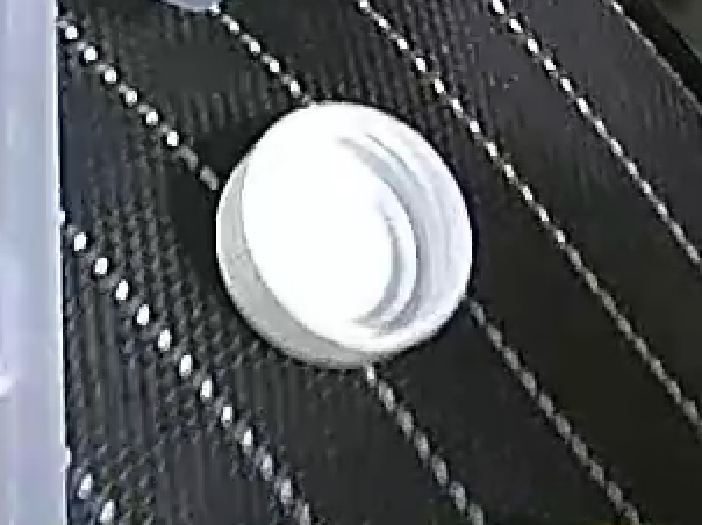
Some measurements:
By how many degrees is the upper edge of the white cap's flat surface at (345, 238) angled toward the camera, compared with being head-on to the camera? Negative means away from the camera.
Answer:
-15
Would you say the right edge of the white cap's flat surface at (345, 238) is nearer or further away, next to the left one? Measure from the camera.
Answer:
further away
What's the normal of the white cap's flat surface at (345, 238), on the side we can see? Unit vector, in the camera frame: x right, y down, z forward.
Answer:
(0.46, -0.21, -0.87)
